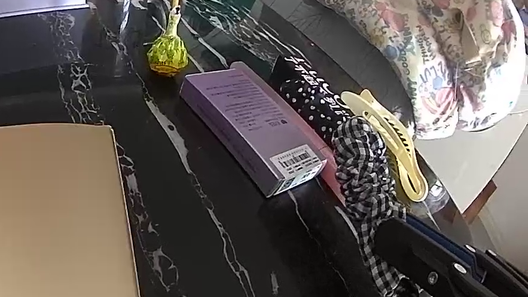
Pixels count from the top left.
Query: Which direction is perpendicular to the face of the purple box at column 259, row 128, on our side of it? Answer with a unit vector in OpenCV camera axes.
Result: x=0.42, y=-0.71, z=-0.56
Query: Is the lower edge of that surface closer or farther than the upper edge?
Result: Closer.
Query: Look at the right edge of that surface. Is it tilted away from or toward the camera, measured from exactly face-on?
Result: Away.
